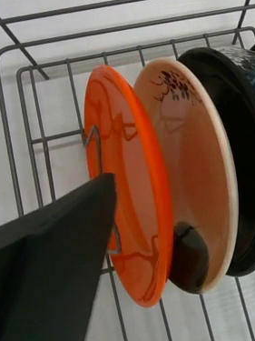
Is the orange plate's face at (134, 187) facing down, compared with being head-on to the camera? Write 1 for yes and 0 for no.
1
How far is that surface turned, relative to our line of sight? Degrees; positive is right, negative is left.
-65
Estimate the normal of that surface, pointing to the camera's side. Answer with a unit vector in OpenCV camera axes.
x=-0.89, y=0.18, z=-0.41
